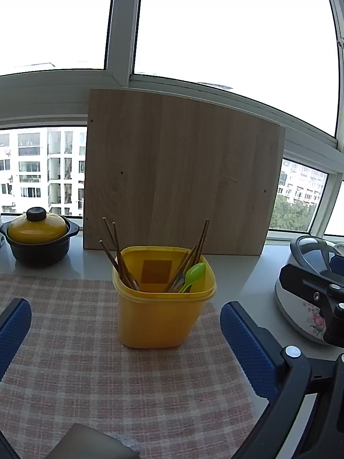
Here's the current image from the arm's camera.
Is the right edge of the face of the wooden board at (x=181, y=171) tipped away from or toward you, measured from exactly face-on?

Away

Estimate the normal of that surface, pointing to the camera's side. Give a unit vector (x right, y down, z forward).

[0.23, 0.36, -0.90]

